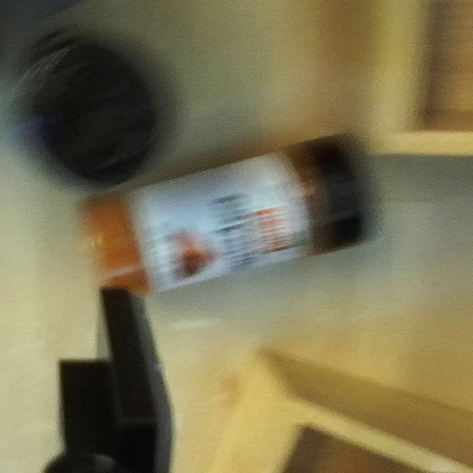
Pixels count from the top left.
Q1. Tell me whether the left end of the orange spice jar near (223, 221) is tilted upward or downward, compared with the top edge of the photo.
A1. down

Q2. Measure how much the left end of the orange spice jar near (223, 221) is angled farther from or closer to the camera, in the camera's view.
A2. 10° closer

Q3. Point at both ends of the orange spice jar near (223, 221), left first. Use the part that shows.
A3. (91, 257) and (364, 183)

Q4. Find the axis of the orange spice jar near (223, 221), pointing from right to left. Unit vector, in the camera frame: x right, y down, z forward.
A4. x=-0.95, y=0.25, z=-0.18

